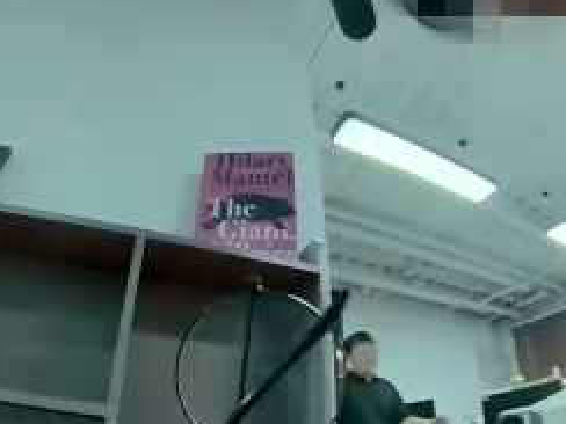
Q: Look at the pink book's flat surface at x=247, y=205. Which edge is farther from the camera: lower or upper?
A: Upper
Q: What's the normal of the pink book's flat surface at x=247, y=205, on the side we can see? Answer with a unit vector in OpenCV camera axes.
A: x=0.04, y=-0.61, z=-0.79
